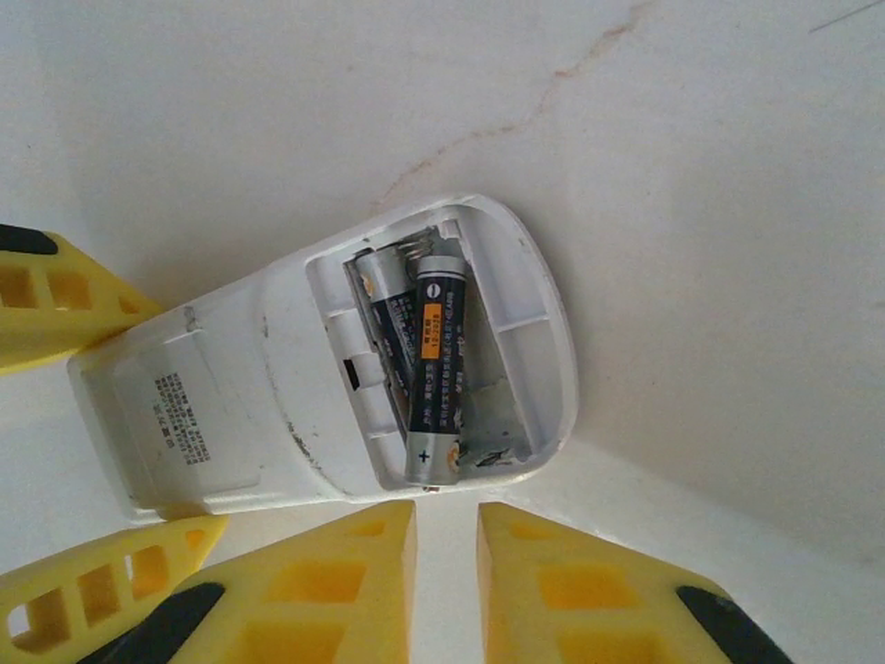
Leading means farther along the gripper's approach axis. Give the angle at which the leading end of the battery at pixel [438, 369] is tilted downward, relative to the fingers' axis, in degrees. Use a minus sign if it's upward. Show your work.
Ends: upper [443, 256]; lower [433, 485]
Axis, lower to upper (right, down, forward): (0.04, -1.00, -0.03)
Fingers: (0.01, -0.45, 0.89)
Result: -65
